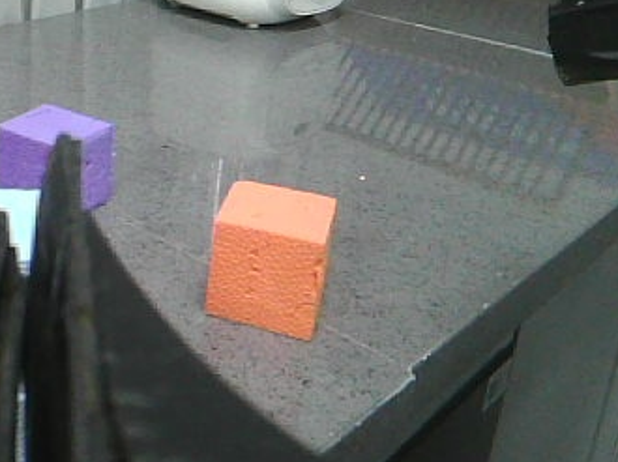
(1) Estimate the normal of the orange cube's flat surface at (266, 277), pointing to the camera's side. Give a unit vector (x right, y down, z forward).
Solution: [-0.14, 0.43, -0.89]
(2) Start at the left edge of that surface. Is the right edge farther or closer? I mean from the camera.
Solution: closer
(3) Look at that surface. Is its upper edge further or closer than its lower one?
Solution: closer
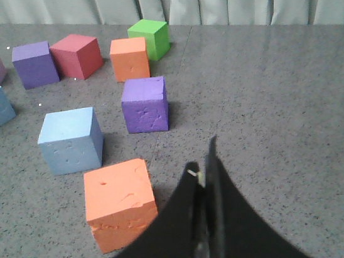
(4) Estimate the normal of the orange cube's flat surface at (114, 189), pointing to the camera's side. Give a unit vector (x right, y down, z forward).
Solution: [-0.09, -0.75, -0.65]
